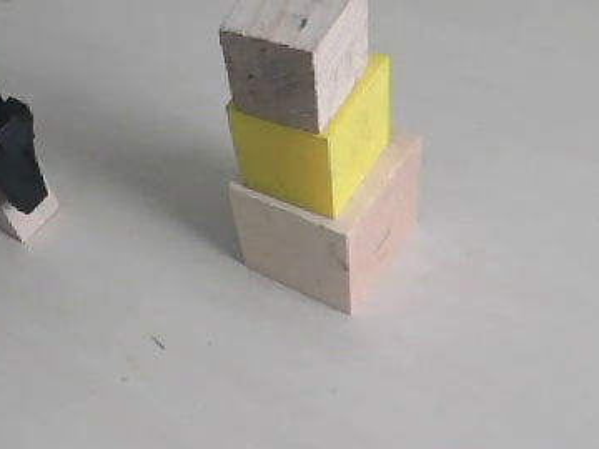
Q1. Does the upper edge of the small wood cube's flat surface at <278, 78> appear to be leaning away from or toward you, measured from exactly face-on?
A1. Toward.

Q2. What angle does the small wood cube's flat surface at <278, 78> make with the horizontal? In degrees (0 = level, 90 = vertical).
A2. 89 deg.

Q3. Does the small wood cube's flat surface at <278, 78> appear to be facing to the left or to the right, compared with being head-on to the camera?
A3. Left.

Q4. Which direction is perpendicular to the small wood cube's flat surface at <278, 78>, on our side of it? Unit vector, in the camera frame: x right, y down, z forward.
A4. x=-0.48, y=0.71, z=-0.52

